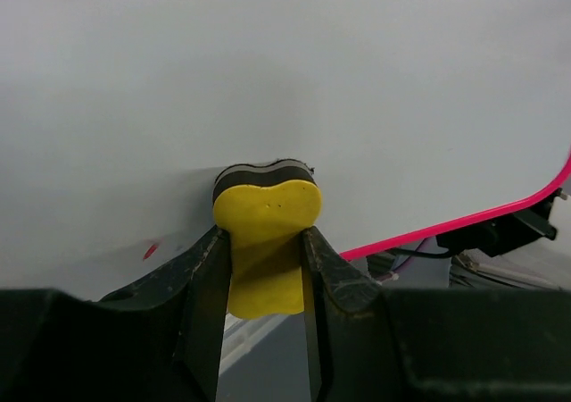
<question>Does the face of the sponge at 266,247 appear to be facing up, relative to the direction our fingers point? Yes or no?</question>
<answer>yes</answer>
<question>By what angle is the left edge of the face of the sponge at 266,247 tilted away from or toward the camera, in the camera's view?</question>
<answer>toward by 7 deg</answer>
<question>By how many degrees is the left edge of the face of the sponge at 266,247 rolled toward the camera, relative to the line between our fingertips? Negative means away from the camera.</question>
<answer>8</answer>
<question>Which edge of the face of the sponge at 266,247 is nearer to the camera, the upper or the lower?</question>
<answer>upper</answer>
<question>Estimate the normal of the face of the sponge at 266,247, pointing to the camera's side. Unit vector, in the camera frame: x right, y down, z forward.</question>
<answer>x=0.15, y=0.43, z=-0.89</answer>
